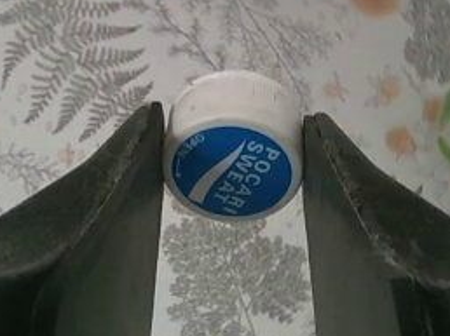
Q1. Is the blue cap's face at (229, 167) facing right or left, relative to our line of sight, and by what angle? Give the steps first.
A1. Normal (right, down, forward): x=-0.05, y=0.64, z=-0.77
Result: Left by 3°

